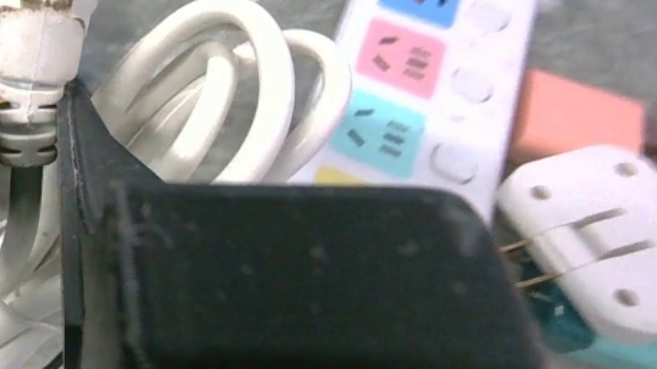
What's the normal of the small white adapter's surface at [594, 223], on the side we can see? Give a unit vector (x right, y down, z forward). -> x=0.19, y=-0.45, z=-0.87
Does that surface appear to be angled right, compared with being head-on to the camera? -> Yes.
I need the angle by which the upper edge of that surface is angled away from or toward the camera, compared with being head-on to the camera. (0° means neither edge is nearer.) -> Away from the camera by 29 degrees.
